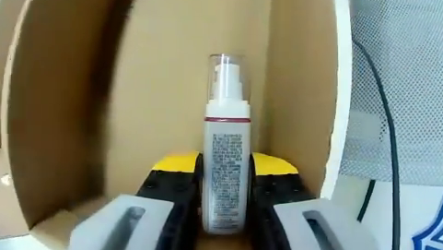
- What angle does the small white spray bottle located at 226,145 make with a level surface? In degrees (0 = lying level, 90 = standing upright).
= 16 degrees
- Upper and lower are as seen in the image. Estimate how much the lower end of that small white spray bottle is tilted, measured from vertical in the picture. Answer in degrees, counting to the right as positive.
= -1
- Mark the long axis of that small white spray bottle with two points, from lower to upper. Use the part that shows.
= 224,234 and 227,54
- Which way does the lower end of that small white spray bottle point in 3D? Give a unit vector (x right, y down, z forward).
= [-0.03, 0.99, -0.16]
